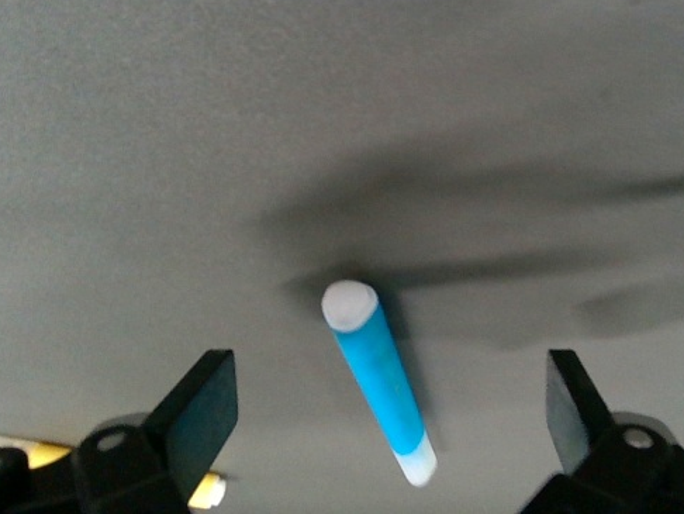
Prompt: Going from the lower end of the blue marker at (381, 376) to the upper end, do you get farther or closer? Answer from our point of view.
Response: closer

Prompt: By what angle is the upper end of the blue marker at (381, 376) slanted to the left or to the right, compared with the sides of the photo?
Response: 23 deg left

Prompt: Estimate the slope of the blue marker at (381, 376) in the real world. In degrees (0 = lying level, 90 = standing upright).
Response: 2 deg

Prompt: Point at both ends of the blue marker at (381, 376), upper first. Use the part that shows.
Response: (340, 280) and (427, 483)

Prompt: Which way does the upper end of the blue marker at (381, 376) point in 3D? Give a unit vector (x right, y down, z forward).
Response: (-0.26, -0.64, -0.73)

